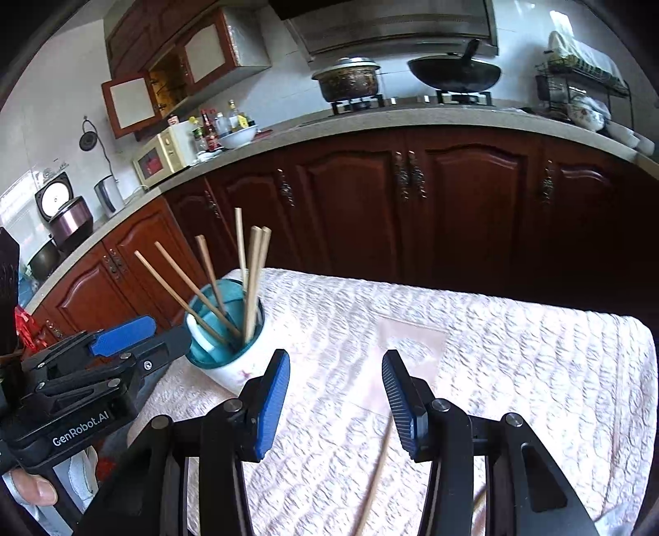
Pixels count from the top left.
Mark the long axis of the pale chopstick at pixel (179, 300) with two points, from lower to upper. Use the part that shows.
(228, 346) and (135, 250)
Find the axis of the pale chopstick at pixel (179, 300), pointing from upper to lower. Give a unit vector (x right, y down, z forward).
(0.40, 0.73, 0.55)
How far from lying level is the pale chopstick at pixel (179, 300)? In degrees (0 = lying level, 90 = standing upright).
80 degrees.
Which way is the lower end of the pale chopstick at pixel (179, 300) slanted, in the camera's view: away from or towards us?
Away.
